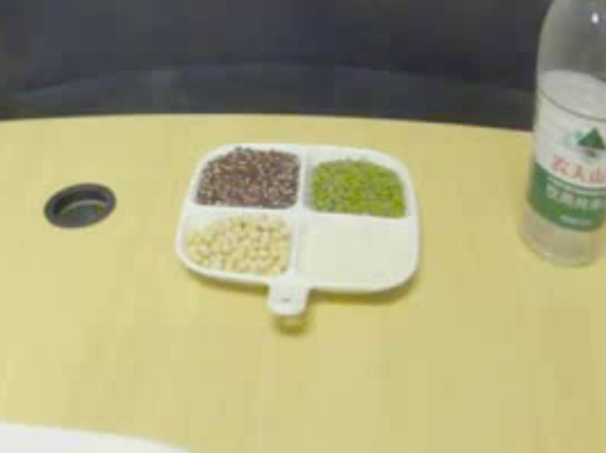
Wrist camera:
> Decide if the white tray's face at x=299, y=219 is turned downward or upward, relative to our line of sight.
Up
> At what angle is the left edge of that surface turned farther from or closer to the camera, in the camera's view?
Farther by 2°
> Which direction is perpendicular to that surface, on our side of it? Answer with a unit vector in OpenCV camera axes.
x=-0.01, y=-0.79, z=-0.61
